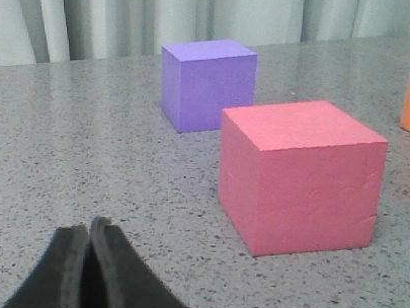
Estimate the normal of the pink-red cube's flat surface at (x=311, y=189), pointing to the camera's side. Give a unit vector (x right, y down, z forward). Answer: [0.24, 0.41, -0.88]
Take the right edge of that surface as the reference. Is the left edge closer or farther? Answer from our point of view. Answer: Closer
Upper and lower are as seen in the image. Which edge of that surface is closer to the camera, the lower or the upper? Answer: Upper
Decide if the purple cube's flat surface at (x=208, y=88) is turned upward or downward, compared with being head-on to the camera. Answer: Down
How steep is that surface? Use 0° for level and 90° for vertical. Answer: 89 degrees
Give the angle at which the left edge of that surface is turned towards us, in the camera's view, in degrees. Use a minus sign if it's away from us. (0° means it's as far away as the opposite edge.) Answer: 18
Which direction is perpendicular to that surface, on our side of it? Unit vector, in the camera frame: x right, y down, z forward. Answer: [0.29, 0.42, -0.86]
